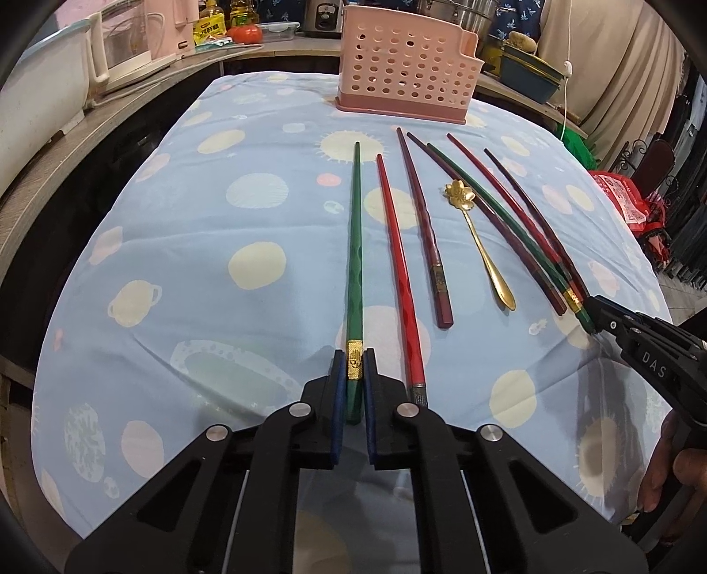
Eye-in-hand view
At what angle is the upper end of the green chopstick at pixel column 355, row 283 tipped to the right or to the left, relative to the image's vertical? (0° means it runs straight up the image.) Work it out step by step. Ends: upper column 356, row 142; lower column 353, row 425
Result: right by 1°
